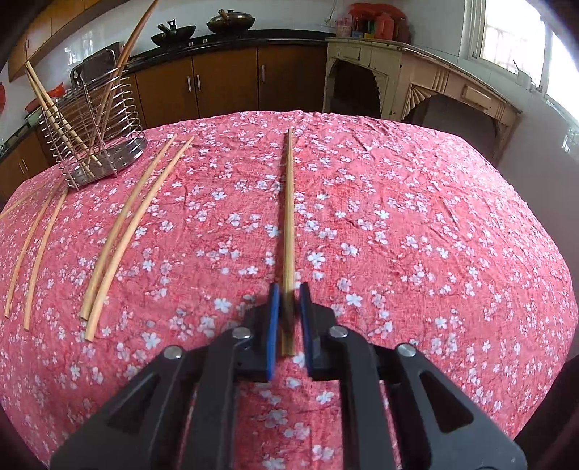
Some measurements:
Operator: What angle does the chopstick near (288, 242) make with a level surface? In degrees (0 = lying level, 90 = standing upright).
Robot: 1 deg
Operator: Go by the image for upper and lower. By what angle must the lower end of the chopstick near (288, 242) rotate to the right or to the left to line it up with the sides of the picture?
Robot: turn it right by 1 deg
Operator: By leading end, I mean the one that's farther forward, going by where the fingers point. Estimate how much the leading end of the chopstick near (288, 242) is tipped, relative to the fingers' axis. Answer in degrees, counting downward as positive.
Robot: -35
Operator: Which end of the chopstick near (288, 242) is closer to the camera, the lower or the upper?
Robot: lower
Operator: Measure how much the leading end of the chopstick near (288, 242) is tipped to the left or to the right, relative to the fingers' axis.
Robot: 0 deg
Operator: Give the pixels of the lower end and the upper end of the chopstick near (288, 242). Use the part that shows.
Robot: (287, 355) and (289, 127)
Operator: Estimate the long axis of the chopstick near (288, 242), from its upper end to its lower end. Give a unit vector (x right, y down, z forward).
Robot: (0.00, 0.76, -0.65)
